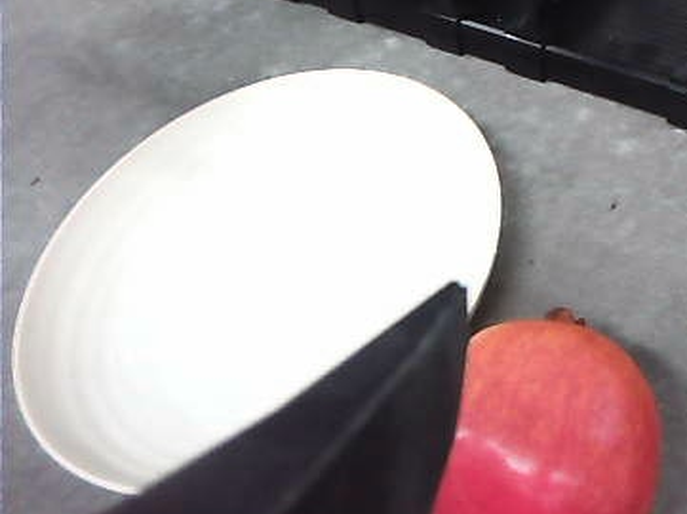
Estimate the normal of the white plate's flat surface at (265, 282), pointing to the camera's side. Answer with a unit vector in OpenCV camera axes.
(-0.37, -0.52, -0.77)
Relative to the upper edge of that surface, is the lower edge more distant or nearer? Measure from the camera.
nearer
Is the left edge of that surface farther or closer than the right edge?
farther
